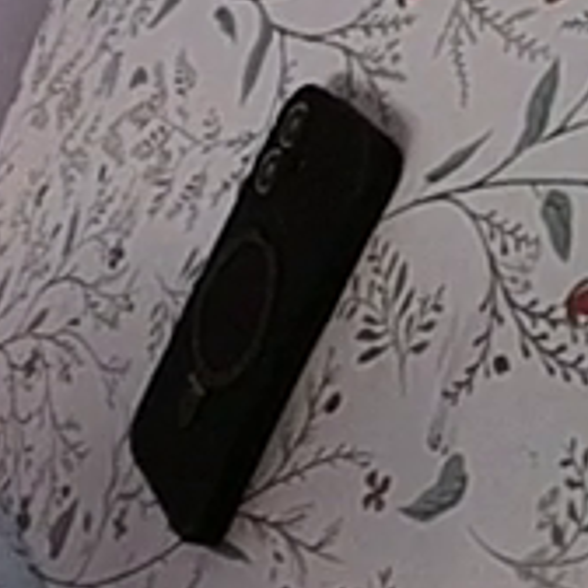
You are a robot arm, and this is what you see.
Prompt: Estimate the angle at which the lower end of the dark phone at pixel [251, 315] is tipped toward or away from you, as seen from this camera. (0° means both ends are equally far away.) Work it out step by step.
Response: Ends: lower [159, 528]; upper [355, 109]
Axis, upper to lower (right, down, forward): (-0.45, 0.88, 0.19)
Result: 13° away from me

